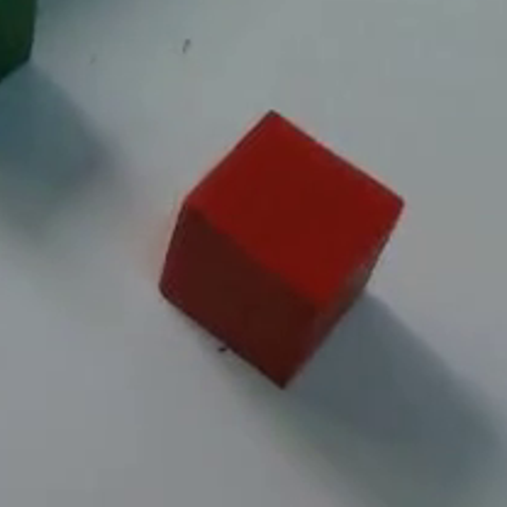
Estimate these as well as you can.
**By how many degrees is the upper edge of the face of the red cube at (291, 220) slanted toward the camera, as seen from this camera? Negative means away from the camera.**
-34

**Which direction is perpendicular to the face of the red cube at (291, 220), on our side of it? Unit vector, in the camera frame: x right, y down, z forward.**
x=0.22, y=-0.52, z=-0.82

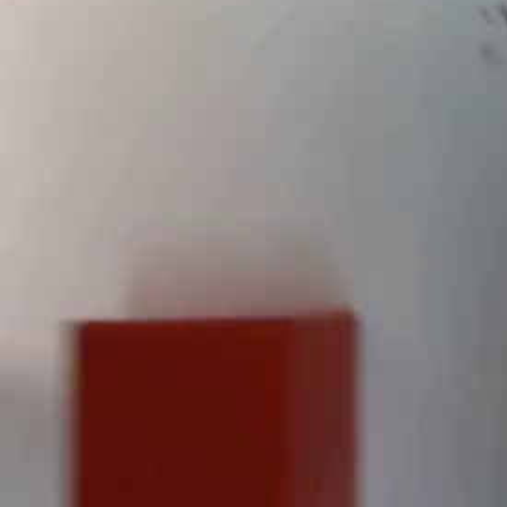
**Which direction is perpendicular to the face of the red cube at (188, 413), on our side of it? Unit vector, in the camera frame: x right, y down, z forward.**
x=-0.38, y=0.01, z=-0.93

